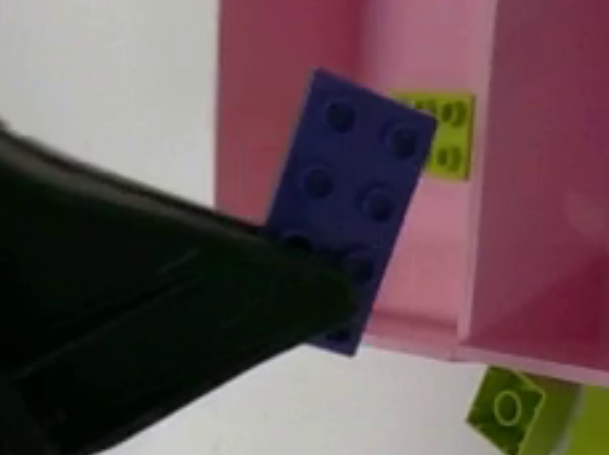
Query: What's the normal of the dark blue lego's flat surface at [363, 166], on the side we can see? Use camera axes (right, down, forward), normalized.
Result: [0.08, 0.15, -0.99]
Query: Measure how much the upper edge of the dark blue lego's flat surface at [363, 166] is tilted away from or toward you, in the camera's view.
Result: 5 deg toward me.
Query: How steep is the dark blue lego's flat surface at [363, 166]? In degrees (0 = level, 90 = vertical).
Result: 59 deg.
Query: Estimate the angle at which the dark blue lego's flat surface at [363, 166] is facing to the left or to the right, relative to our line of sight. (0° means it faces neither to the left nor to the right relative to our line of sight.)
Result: 8 deg to the right.
